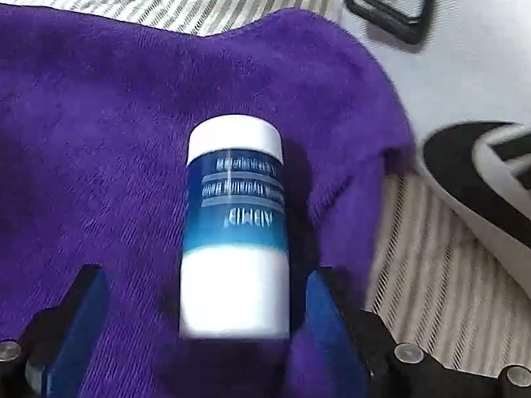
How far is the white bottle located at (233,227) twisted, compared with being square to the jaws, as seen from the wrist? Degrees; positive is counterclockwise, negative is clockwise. -1
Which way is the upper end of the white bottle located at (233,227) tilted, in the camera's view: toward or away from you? Away from me.
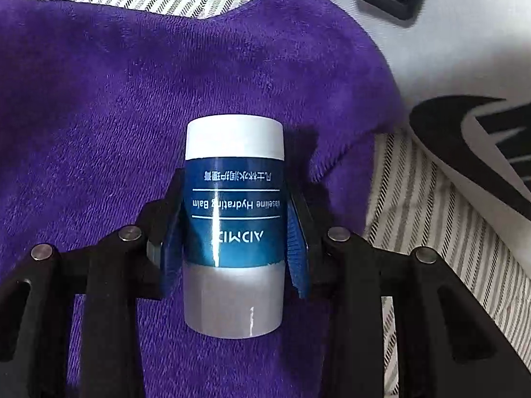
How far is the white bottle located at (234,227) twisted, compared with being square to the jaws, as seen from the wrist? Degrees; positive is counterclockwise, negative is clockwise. -2
